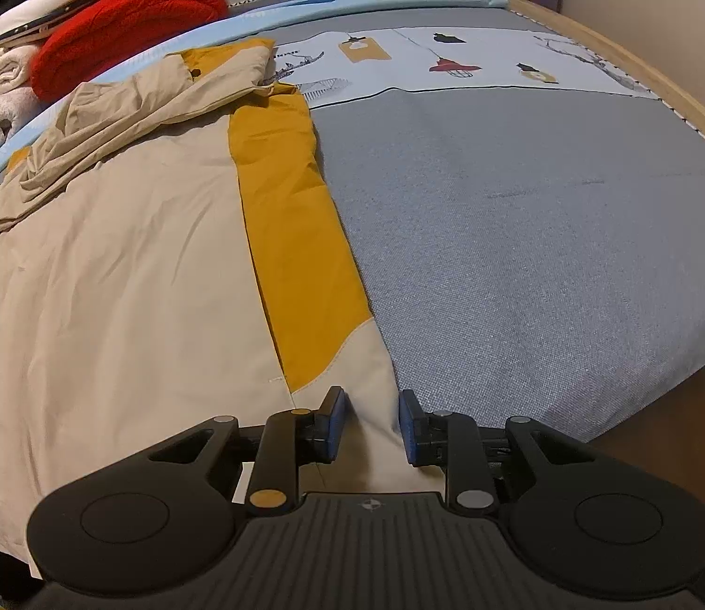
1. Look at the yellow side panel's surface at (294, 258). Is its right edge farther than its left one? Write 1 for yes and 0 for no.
0
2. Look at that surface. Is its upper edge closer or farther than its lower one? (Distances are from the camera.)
farther
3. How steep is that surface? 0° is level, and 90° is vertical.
2 deg
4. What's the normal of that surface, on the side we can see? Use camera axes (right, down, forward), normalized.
x=-0.11, y=-0.49, z=-0.86
